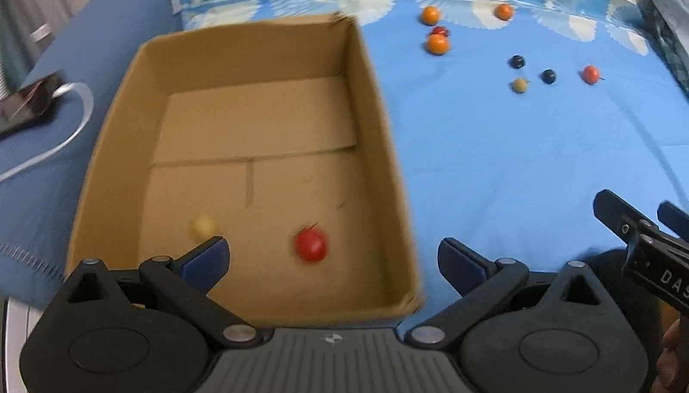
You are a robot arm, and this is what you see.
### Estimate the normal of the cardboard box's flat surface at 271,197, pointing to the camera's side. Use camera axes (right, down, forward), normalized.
[0.02, -0.46, -0.89]

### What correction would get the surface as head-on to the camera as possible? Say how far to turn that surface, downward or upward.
Turn it 27° downward.

